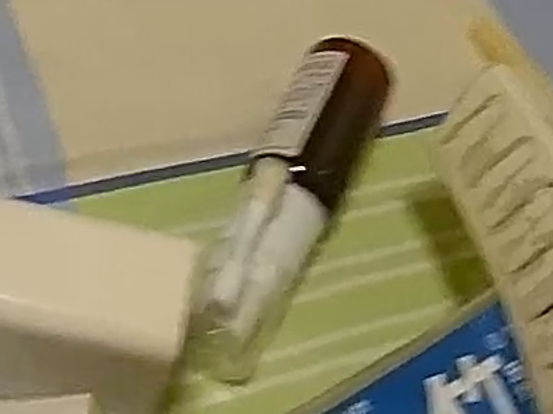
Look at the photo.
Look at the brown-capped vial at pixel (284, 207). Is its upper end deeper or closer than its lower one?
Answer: Deeper.
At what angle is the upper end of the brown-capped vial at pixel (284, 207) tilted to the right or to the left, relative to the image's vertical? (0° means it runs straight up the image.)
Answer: Right by 23 degrees.
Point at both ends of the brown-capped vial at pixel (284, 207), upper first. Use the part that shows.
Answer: (352, 37) and (212, 375)
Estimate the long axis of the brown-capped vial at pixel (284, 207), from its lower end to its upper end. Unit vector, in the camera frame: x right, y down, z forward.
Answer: x=0.34, y=-0.79, z=0.51
